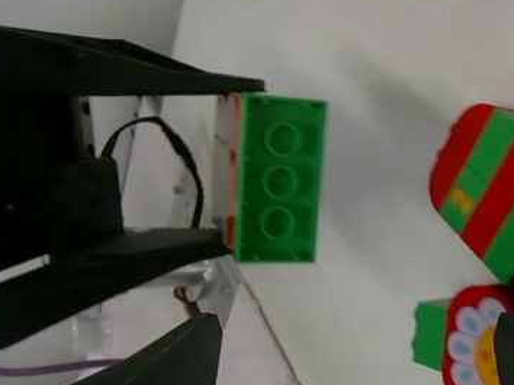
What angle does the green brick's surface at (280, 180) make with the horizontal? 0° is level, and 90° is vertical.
71 deg

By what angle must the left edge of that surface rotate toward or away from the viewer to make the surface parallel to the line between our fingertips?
Turn it away from the viewer by 17 deg

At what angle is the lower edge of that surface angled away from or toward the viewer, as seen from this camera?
Away from the viewer by 8 deg

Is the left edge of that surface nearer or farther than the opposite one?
Nearer

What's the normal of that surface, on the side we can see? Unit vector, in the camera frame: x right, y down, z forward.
[0.11, 0.16, -0.98]

